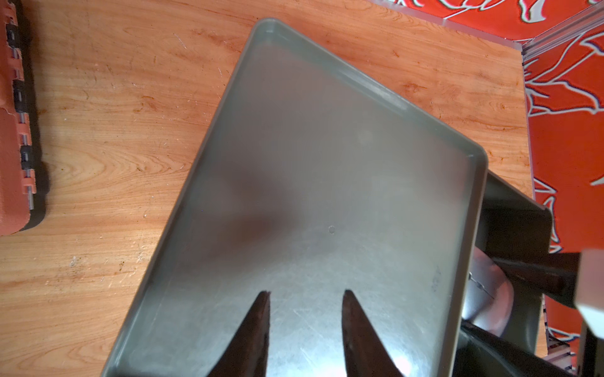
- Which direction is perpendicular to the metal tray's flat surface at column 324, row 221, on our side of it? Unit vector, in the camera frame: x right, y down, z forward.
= (0.27, -0.05, -0.96)
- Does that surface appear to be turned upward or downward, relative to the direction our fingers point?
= Upward.
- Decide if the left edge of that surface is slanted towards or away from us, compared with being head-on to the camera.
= Towards us.
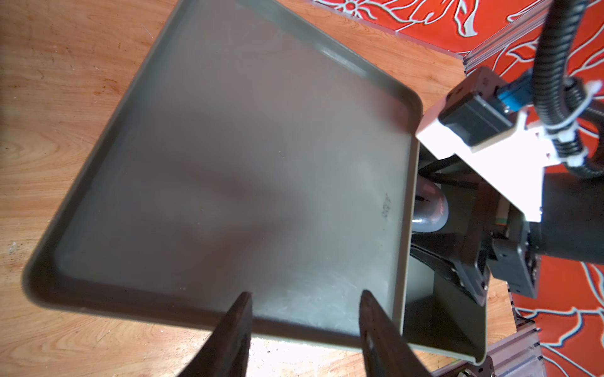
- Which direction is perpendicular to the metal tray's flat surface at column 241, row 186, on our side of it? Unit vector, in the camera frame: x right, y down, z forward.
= (0.35, -0.15, -0.92)
